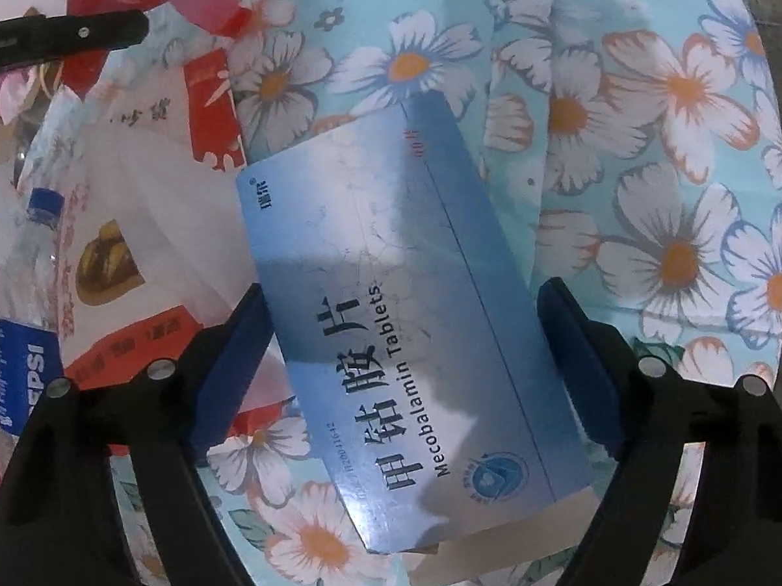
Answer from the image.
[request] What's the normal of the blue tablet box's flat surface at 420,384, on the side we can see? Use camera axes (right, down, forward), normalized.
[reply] (-0.05, -0.16, -0.99)
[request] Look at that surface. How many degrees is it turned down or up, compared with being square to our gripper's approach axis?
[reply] up by 40 deg
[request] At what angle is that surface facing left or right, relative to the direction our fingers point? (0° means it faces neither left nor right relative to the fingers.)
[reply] left by 2 deg
